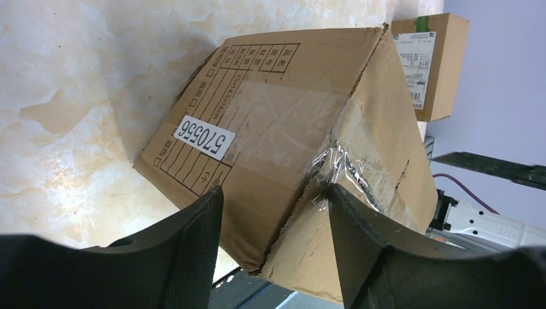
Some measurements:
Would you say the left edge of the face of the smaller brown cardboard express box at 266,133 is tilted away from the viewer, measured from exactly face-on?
yep
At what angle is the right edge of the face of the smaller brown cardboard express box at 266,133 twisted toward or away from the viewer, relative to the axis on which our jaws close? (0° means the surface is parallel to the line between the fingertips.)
33 deg toward the viewer
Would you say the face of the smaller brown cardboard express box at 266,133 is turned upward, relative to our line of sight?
yep
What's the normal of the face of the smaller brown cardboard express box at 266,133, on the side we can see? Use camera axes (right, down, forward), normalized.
[-0.55, -0.42, -0.72]
